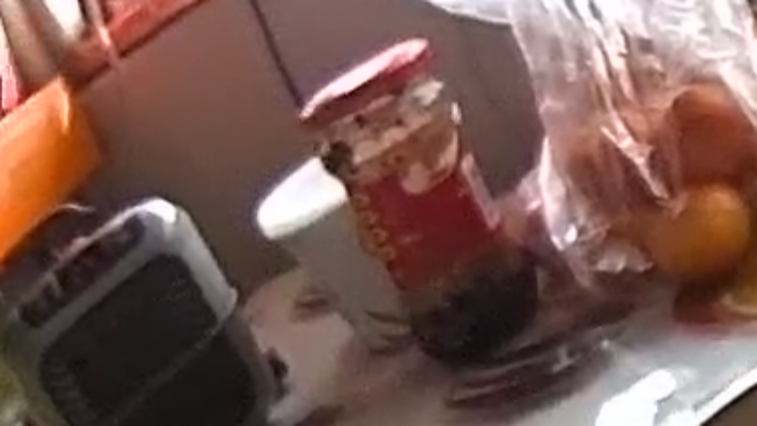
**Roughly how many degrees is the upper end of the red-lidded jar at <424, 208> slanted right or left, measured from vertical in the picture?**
left by 25°

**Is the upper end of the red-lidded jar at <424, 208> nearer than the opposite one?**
yes

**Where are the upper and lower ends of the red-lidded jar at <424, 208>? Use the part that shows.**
<359, 63> and <496, 351>

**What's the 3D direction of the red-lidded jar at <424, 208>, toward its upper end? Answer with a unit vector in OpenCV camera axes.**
x=-0.47, y=-0.85, z=-0.22

